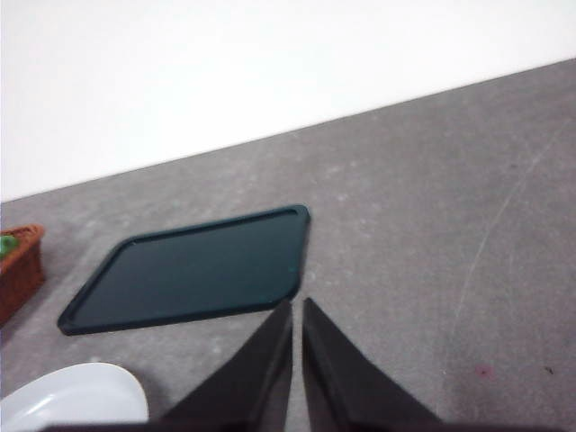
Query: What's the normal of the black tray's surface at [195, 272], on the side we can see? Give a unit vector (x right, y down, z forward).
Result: (-0.30, -0.82, -0.49)
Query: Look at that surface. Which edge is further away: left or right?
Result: left
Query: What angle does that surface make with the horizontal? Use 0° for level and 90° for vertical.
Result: 1 degree
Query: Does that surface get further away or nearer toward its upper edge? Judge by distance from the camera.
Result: further away
